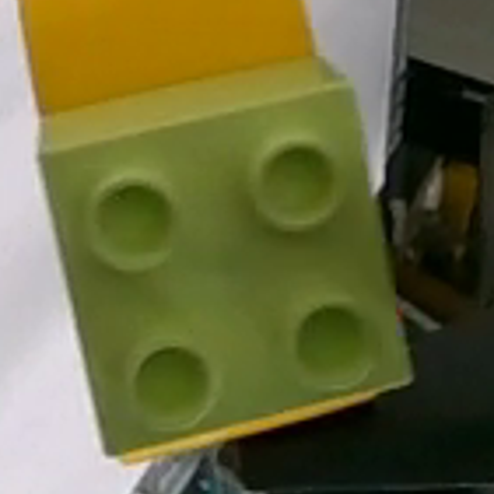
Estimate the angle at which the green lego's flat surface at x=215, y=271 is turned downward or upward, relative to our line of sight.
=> 17° down.
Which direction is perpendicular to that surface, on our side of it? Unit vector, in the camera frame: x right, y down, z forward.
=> (0.06, 0.28, -0.96)
